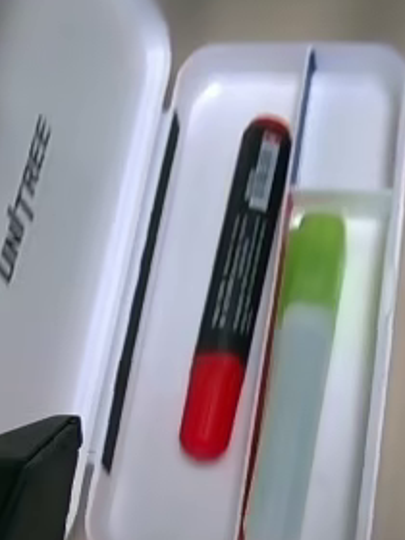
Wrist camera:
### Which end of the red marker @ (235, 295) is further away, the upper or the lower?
the upper end

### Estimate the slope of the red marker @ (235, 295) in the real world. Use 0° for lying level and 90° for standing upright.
1°

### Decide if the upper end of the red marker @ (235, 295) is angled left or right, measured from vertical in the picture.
right

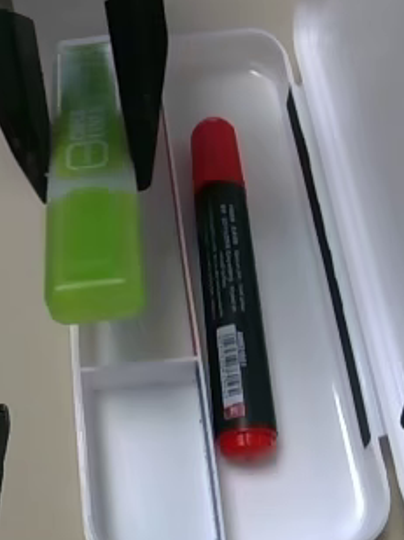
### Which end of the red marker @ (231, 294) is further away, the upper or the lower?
the upper end

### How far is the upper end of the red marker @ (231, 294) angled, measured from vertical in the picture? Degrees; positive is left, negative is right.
5

